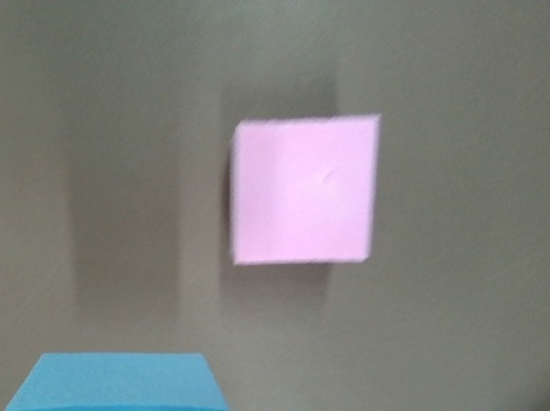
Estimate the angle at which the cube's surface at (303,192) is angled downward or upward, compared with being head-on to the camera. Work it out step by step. Normal (right, down, forward): (0.13, -0.01, -0.99)
Result: up by 2°
